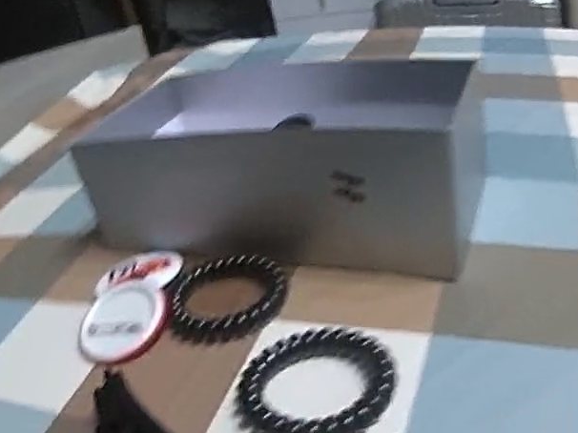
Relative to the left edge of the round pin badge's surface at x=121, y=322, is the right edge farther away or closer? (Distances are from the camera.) closer
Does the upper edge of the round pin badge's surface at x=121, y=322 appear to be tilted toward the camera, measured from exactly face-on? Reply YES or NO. NO
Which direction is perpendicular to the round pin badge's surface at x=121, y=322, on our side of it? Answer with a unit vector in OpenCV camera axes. [-0.30, -0.70, -0.64]
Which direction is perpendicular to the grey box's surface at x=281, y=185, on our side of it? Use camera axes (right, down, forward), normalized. [-0.38, 0.51, -0.78]
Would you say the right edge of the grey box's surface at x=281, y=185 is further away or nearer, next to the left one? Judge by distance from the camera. nearer
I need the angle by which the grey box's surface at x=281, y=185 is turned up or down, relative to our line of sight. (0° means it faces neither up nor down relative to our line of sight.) 30 degrees down
